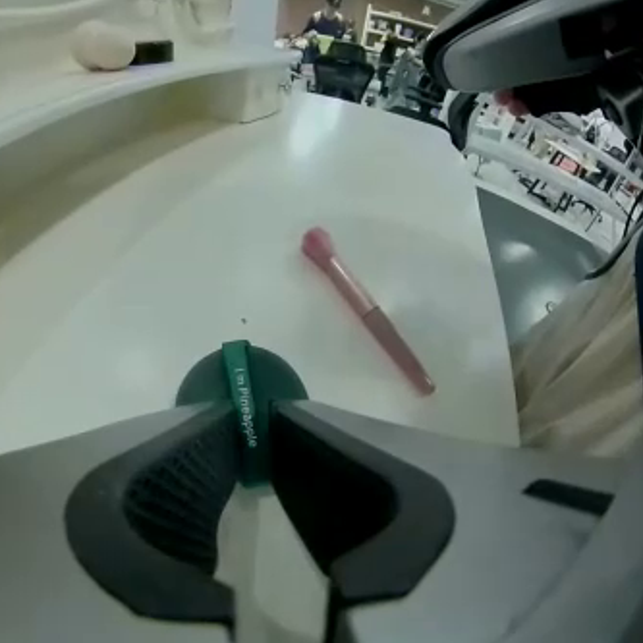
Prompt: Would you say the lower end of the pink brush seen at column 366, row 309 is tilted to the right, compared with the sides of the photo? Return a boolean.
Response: True

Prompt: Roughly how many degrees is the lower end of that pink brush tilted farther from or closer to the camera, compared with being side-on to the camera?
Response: Closer to the camera by 18°

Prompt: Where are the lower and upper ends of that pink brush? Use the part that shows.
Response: column 430, row 393 and column 304, row 233

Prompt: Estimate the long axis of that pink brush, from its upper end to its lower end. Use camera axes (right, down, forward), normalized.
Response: (0.53, 0.78, -0.33)

